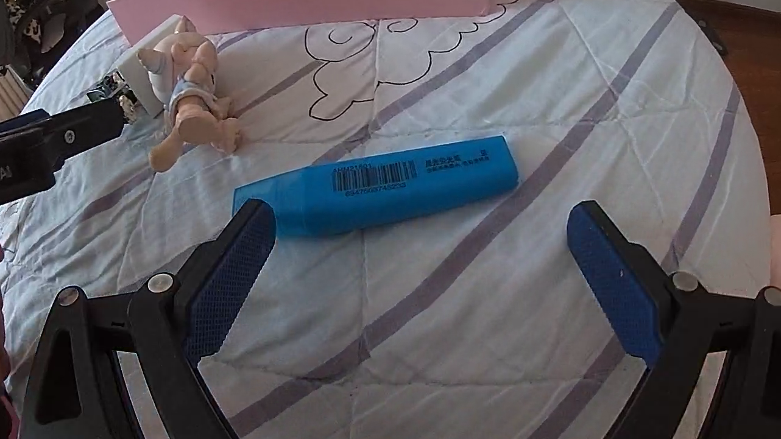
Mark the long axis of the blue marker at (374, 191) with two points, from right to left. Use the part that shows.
(515, 160) and (232, 213)
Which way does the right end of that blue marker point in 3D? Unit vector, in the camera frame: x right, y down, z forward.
(0.98, -0.20, -0.03)
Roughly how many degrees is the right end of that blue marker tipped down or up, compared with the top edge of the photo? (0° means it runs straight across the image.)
Up by 11°
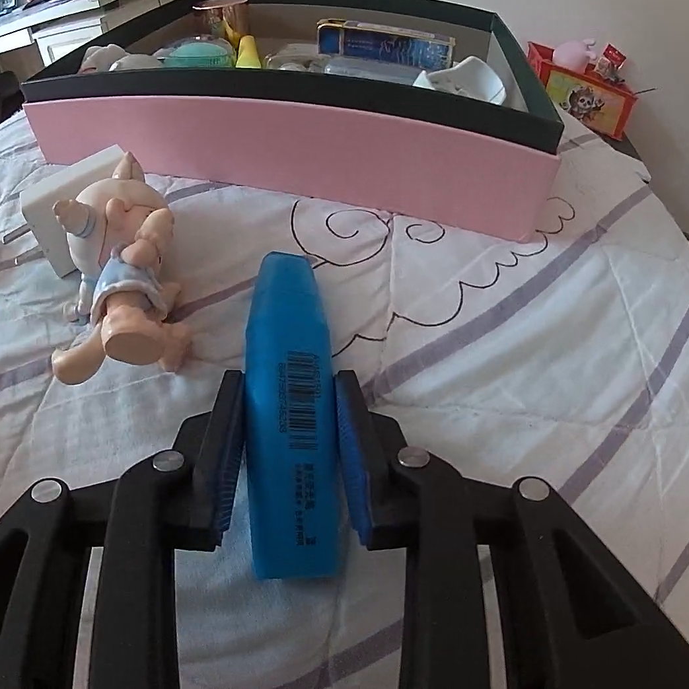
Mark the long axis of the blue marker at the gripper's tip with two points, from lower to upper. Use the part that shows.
(291, 578) and (288, 253)
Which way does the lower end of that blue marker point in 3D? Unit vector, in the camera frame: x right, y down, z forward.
(0.07, 0.93, -0.37)
